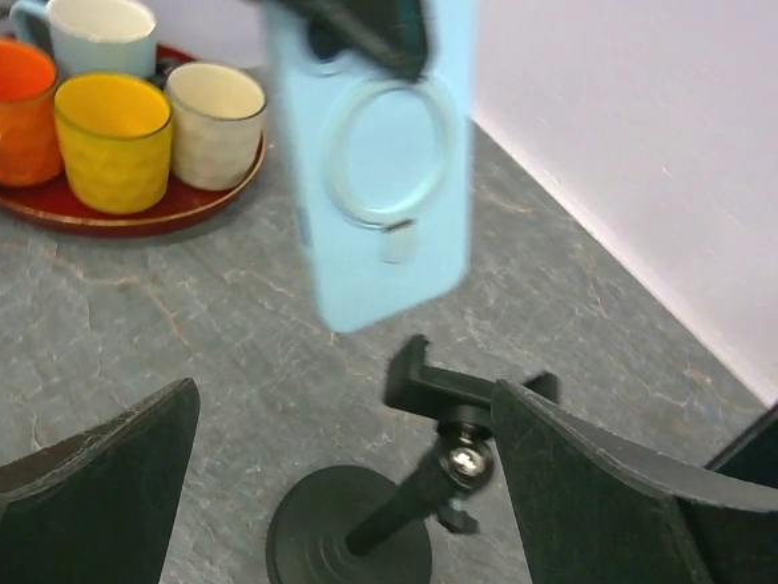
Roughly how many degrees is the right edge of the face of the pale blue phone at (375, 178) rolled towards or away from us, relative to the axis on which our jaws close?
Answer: away from us by 25°
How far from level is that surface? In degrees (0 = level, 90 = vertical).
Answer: 65°
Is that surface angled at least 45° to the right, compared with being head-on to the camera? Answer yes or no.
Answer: no
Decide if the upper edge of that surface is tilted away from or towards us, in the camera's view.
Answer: towards us
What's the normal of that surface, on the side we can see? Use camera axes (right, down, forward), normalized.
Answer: x=0.49, y=0.45, z=-0.75
